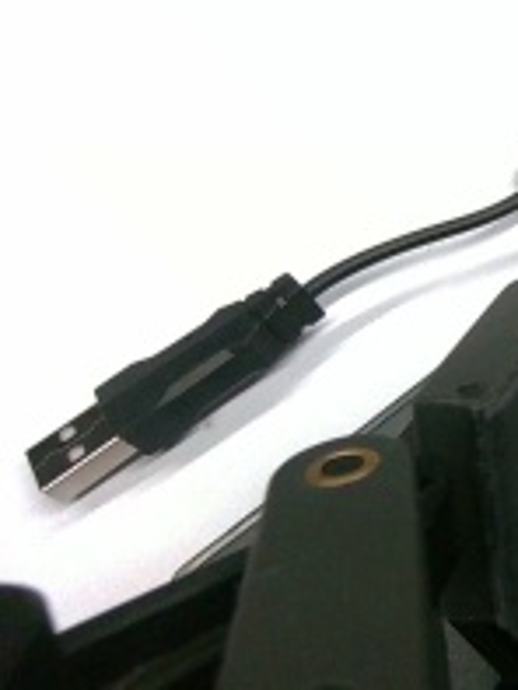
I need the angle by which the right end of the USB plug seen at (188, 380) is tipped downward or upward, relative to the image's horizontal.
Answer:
35 degrees upward
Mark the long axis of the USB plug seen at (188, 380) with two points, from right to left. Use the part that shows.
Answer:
(309, 294) and (39, 483)
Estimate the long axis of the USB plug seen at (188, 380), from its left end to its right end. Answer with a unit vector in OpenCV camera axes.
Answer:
x=0.77, y=-0.64, z=0.03
